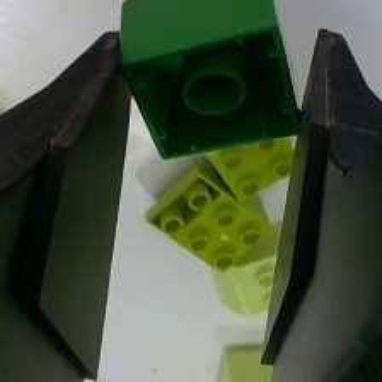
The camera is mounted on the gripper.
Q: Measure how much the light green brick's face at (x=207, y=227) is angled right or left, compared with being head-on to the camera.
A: 14 degrees right.
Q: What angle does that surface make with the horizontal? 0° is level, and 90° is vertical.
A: 6 degrees.
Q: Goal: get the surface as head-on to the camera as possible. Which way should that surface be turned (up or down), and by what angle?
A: Turn it 36 degrees up.
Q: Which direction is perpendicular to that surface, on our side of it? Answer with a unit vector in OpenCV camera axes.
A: x=0.18, y=0.54, z=-0.82
